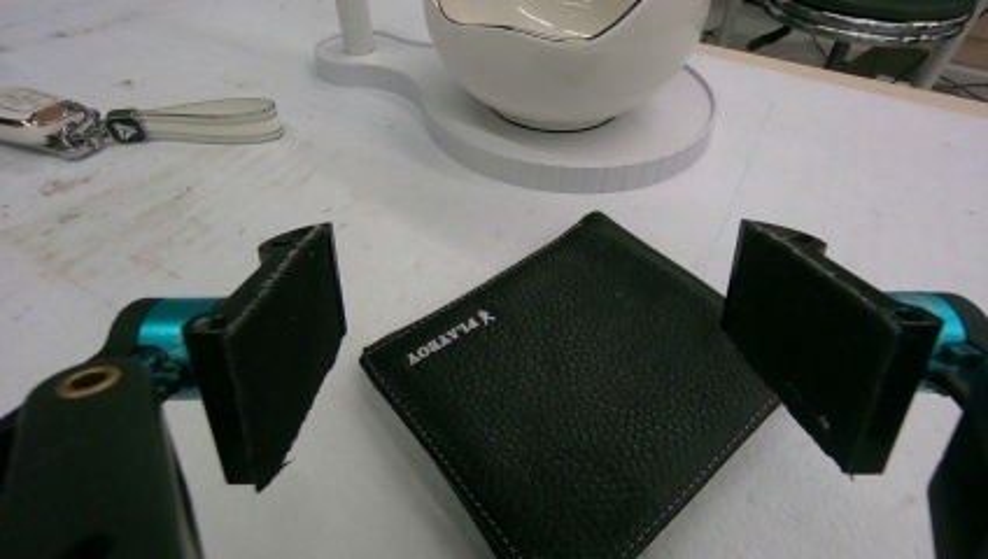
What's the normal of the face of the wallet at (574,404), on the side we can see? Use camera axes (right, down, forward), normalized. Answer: x=-0.01, y=-0.70, z=-0.72
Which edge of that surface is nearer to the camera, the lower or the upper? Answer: Lower
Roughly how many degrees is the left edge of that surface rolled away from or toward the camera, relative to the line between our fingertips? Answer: Away by 1°
